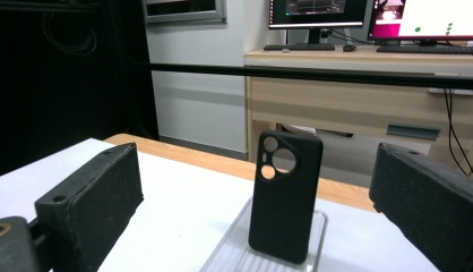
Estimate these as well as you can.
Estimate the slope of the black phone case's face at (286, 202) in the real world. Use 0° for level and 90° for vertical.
76 deg

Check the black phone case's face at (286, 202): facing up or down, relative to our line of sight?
Down

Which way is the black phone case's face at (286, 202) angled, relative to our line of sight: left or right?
Left

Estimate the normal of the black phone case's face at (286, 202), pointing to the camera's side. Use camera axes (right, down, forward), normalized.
x=-0.37, y=0.14, z=-0.92

